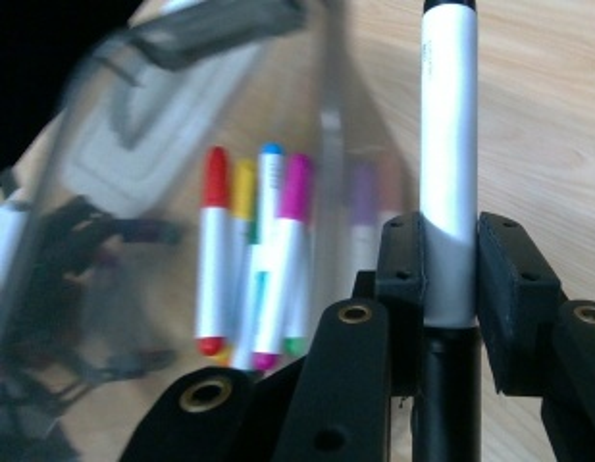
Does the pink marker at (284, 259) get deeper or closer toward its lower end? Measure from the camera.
Closer.
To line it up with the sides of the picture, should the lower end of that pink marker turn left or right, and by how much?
Turn it 11° right.
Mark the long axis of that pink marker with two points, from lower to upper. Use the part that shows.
(263, 369) and (305, 155)
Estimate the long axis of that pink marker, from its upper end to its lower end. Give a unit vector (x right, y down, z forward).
[-0.18, 0.95, -0.25]
